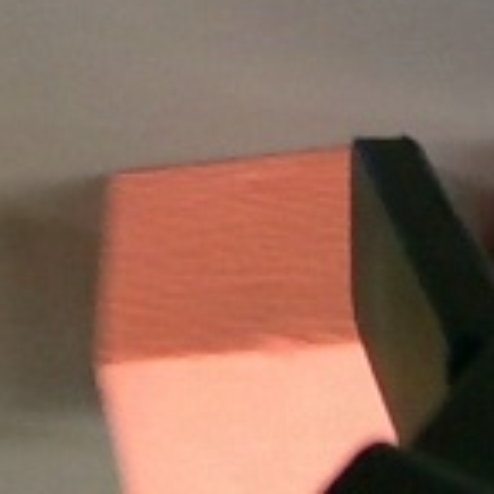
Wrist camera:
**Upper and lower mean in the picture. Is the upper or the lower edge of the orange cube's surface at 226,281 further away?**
Upper

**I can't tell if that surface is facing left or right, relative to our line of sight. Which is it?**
Left

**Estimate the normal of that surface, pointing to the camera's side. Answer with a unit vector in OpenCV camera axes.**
(-0.12, -0.78, -0.62)

